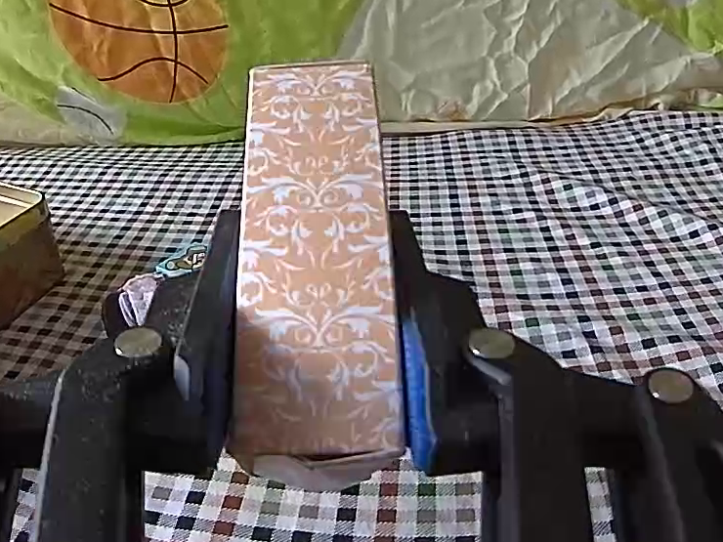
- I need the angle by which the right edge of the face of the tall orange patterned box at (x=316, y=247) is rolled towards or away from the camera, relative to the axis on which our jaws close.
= towards by 5°
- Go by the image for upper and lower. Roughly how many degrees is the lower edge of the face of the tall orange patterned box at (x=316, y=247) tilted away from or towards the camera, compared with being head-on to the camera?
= towards by 27°
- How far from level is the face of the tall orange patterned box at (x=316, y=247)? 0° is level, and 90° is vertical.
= 32°
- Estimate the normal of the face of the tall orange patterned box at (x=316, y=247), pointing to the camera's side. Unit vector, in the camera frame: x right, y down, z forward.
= [-0.01, -0.41, -0.91]
